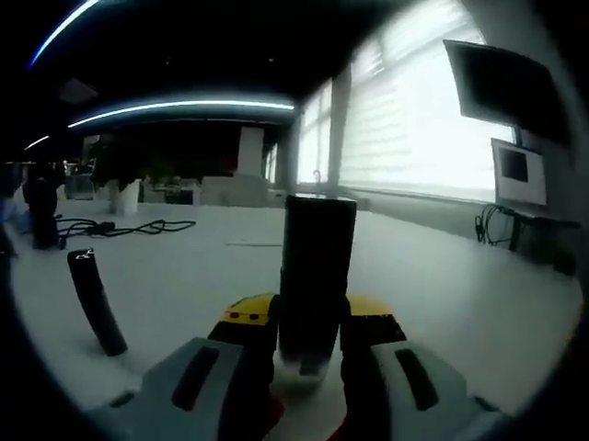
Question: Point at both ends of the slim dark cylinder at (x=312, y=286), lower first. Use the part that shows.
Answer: (x=303, y=373) and (x=319, y=197)

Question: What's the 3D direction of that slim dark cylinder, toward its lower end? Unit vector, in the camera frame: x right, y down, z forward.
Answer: (-0.05, 0.99, 0.12)

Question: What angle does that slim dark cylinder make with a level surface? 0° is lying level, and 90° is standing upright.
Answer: 86 degrees

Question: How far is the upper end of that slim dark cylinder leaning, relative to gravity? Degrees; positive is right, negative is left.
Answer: 0

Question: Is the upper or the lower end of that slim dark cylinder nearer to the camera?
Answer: the upper end

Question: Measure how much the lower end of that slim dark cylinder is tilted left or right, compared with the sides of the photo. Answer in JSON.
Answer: {"direction": "left", "degrees": 5}

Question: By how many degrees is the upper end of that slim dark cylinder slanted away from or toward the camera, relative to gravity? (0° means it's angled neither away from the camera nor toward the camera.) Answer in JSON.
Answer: {"direction": "away", "degrees": 4}

